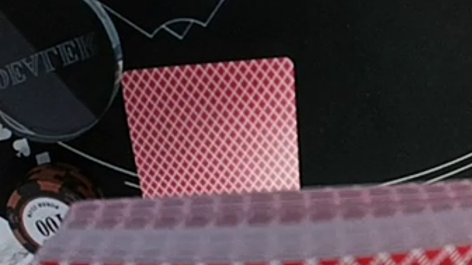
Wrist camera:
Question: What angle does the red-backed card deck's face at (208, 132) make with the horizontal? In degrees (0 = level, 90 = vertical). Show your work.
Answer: Normal (right, down, forward): [-0.01, 0.39, -0.92]
Up: [-0.01, 0.40, -0.92]
Result: 1 degree.

